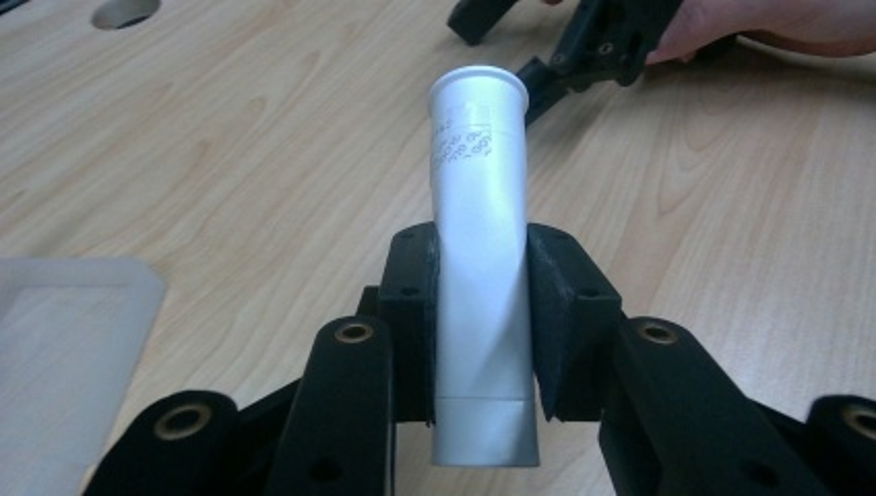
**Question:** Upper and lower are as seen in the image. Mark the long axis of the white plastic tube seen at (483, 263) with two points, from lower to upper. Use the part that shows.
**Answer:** (486, 466) and (480, 66)

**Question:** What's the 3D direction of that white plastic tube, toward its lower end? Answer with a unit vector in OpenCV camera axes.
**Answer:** (-0.02, 0.95, -0.32)

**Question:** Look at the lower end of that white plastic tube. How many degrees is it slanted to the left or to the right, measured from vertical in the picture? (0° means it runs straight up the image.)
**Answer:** Right by 1°.

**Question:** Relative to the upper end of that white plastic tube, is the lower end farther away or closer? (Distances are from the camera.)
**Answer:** Closer.

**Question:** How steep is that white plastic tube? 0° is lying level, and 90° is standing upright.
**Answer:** 14°.

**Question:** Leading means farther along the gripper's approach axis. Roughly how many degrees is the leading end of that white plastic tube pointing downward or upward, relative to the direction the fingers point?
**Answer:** Up by 54°.

